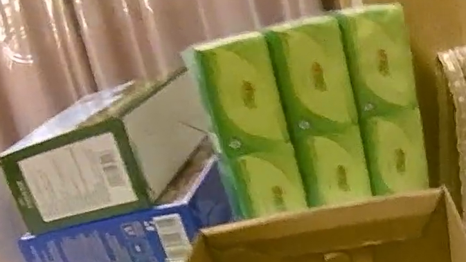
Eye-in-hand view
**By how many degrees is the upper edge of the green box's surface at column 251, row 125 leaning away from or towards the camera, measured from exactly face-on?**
11° towards the camera

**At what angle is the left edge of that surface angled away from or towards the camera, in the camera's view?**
7° towards the camera

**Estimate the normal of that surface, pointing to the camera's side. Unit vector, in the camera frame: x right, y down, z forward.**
x=0.09, y=0.19, z=-0.98

